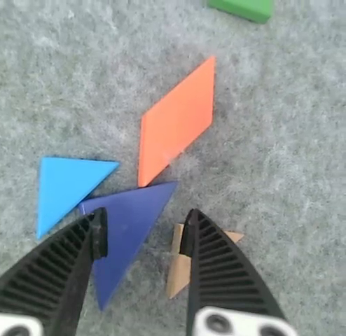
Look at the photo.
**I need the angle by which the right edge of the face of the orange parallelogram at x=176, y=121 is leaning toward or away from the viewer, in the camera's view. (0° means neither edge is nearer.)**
away by 22°

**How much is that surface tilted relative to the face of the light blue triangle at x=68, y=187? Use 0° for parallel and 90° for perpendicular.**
2°

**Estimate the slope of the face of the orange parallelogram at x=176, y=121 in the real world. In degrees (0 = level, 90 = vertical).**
2°

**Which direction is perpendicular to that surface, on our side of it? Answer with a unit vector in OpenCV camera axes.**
[0.37, -0.05, -0.93]

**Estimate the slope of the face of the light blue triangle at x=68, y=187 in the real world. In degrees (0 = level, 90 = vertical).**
2°

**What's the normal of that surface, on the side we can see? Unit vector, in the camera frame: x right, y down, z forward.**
[0.39, -0.03, -0.92]

